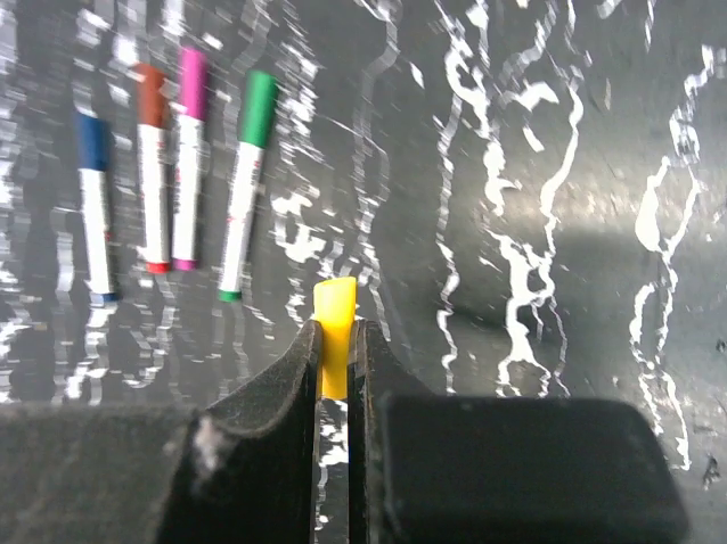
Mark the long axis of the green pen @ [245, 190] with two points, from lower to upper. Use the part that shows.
[226, 301] and [265, 73]
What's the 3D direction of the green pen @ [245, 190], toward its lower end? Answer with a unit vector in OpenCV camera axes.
(-0.21, 0.96, 0.17)
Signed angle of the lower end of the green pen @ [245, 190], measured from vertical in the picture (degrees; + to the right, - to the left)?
-10
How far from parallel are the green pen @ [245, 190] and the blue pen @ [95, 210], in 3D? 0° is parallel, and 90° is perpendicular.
15°
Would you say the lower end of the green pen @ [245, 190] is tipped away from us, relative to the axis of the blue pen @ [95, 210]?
yes
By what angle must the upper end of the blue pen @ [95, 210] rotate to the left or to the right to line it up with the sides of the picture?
turn it right by 4°
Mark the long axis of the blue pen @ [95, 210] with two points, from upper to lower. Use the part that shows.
[89, 114] and [102, 302]
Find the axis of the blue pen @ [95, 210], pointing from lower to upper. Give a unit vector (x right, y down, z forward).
(-0.02, -1.00, -0.07)
